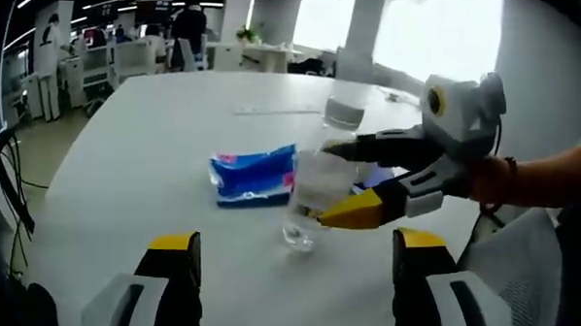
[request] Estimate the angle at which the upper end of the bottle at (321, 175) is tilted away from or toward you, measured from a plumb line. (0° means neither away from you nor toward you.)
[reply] away from me by 8°
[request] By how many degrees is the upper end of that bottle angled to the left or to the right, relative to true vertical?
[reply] to the right by 3°
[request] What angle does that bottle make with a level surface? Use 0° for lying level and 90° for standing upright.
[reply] 82°
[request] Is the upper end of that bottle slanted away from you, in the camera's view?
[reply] no
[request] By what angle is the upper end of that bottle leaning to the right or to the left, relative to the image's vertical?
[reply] to the right by 21°
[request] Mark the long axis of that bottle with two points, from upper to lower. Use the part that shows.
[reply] (348, 101) and (291, 247)
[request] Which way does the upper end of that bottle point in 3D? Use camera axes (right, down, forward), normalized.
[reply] x=0.26, y=-0.85, z=-0.45
